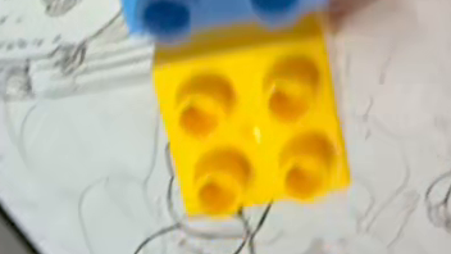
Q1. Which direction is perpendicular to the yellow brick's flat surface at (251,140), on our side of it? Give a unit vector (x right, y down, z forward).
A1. x=-0.05, y=0.67, z=-0.74

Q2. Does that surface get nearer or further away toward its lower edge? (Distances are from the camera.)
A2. further away

